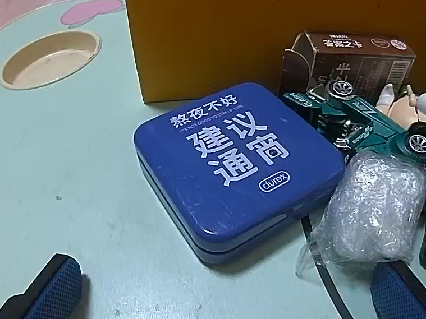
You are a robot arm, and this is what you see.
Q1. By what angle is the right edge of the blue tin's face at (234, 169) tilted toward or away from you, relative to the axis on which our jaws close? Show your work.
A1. Normal (right, down, forward): x=-0.05, y=-0.65, z=-0.76
Line between the fingertips: x=1.00, y=0.01, z=-0.02
Result: 3 degrees toward.

